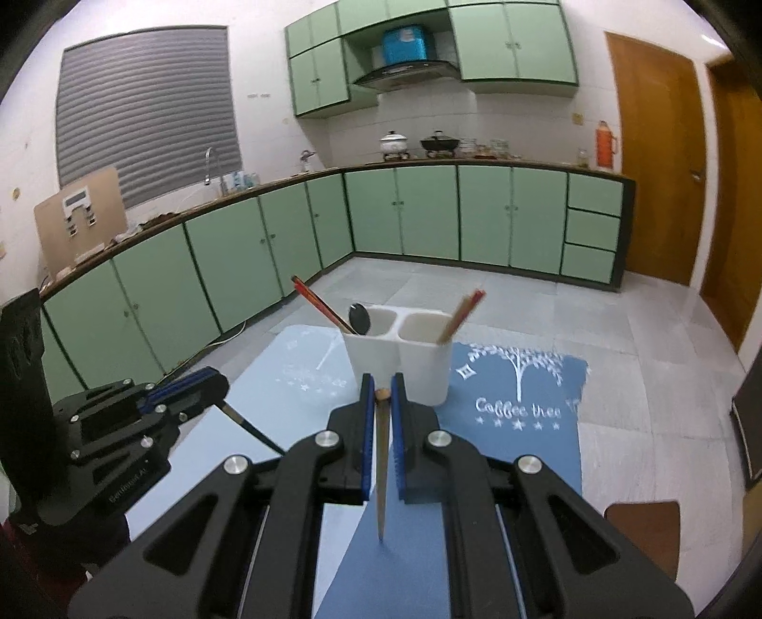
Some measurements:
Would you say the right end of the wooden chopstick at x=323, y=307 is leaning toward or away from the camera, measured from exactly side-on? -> away from the camera
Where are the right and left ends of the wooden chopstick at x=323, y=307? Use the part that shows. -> x=356, y=336 and x=291, y=278
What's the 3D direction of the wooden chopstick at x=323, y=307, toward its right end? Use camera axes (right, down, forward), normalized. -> [0.54, 0.58, 0.61]
